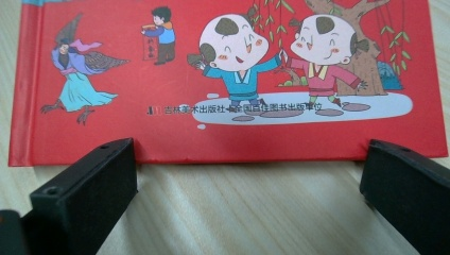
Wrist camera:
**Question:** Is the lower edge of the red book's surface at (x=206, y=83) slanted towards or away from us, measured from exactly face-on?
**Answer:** Towards.

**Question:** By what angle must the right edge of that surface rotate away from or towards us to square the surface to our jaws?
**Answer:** Turn it away from us by 3°.

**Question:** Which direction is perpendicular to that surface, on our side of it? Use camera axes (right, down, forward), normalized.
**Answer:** [-0.04, -0.23, -0.97]

